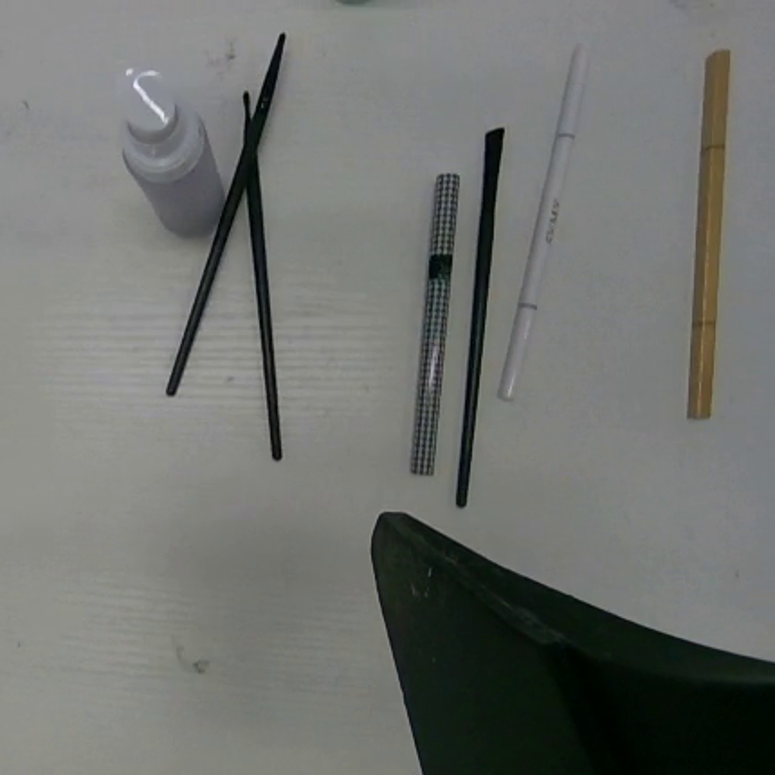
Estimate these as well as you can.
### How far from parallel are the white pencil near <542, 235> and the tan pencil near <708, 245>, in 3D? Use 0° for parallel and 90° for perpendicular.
10°

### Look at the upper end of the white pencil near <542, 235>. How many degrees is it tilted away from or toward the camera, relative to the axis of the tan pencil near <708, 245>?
3° away from the camera

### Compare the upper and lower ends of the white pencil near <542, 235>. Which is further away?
the upper end

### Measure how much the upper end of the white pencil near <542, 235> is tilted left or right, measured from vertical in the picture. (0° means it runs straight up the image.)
13° right

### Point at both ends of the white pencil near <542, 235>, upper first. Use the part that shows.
<584, 45> and <505, 399>

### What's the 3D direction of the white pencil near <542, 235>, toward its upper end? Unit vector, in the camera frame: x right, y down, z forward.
x=0.20, y=-0.97, z=0.10

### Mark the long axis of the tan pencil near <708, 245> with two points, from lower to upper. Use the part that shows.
<700, 419> and <718, 50>

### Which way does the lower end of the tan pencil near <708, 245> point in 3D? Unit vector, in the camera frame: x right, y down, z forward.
x=-0.03, y=1.00, z=-0.08

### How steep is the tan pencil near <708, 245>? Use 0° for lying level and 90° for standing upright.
1°

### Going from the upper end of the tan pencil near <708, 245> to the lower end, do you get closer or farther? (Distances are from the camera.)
closer

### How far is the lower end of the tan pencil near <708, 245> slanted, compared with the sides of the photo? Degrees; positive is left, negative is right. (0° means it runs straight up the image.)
3

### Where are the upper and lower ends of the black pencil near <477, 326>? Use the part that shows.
<494, 128> and <461, 507>

